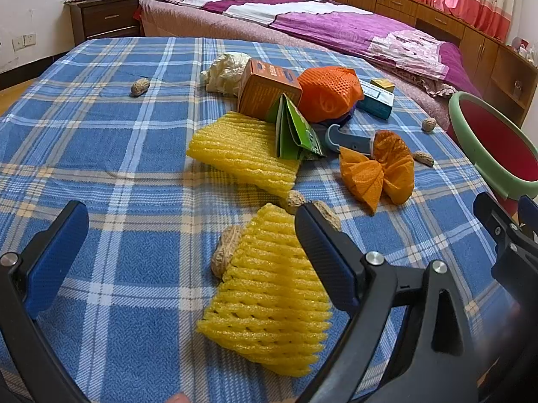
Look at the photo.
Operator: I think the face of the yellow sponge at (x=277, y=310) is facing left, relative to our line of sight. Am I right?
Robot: no
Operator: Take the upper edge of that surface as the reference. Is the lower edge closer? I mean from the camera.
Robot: yes
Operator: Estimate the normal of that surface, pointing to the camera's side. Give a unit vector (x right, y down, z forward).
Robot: x=0.26, y=-0.53, z=-0.80
